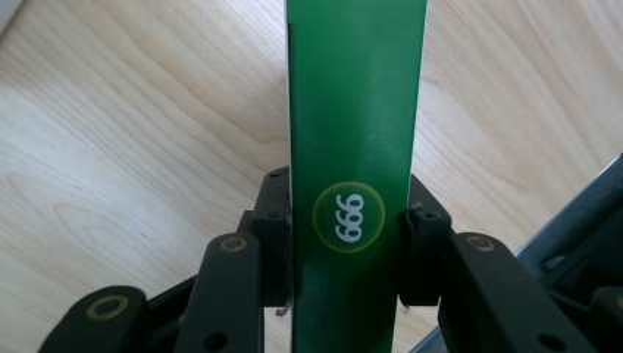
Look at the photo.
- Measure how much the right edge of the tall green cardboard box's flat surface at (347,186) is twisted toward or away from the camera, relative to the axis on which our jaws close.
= 0 deg
